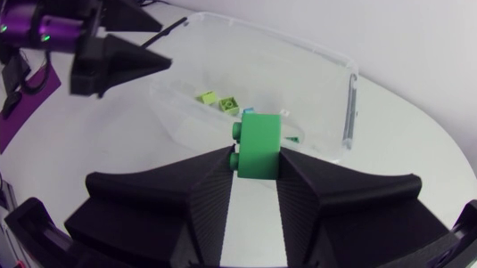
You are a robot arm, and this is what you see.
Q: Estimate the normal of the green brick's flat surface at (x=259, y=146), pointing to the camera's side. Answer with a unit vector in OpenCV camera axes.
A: [-0.11, -0.12, -0.99]
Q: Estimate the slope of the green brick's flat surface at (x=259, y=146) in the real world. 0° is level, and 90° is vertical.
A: 27°.
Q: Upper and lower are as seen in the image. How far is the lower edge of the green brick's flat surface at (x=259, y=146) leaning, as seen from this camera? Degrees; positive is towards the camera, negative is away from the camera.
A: 3
